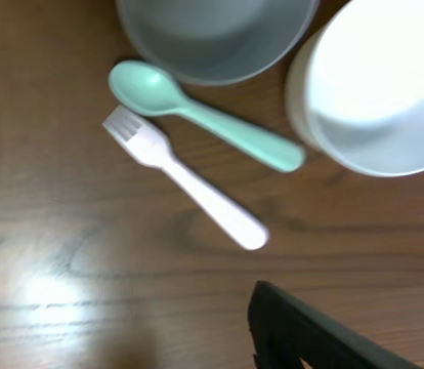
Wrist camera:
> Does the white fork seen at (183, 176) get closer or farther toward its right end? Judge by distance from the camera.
farther
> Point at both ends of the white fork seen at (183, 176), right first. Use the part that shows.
(262, 245) and (111, 113)
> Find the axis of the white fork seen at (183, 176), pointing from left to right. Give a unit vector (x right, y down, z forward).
(0.68, 0.63, 0.36)
